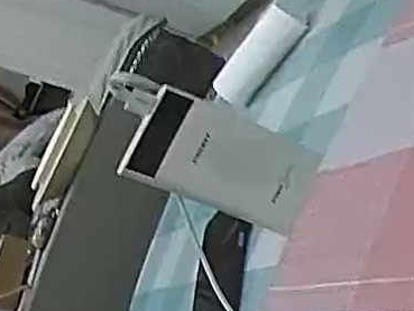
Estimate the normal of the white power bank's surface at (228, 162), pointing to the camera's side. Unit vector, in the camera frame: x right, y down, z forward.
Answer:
x=0.26, y=-0.02, z=-0.97
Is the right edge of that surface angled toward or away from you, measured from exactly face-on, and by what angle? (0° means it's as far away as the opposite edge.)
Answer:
17 deg away.
